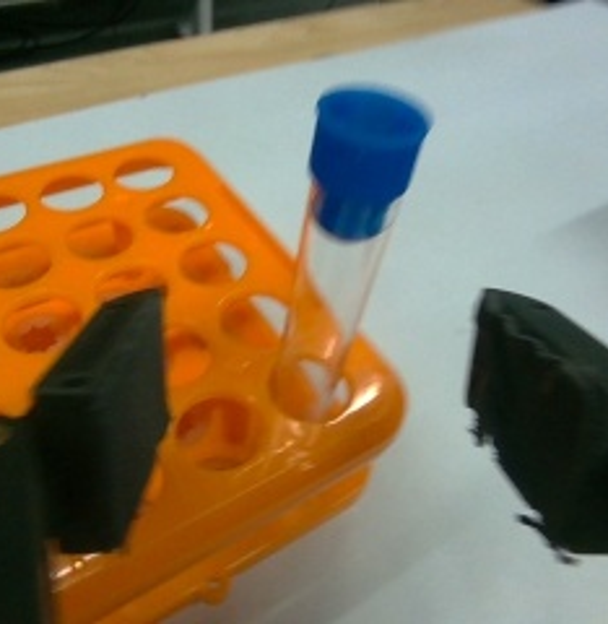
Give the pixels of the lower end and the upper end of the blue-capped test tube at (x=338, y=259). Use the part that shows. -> (x=296, y=417) and (x=382, y=89)
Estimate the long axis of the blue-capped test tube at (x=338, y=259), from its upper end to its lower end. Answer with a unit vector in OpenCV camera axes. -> (-0.14, 0.64, 0.76)
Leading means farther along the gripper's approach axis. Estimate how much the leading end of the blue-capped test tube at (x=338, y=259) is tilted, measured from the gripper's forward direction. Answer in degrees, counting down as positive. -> 58
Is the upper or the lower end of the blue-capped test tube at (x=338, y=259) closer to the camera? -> Upper.
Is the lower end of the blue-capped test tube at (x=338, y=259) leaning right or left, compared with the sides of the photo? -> Left.
